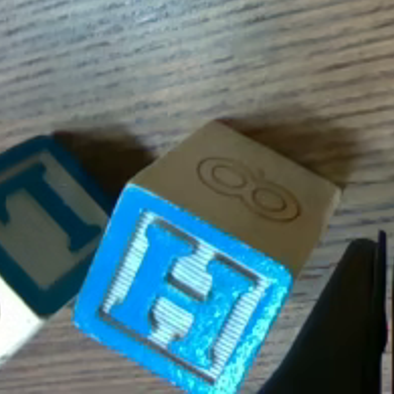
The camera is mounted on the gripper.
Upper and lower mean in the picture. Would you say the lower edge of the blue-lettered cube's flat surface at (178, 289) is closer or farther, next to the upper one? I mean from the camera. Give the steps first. Normal (right, down, forward): x=-0.43, y=0.39, z=-0.82
Result: Farther
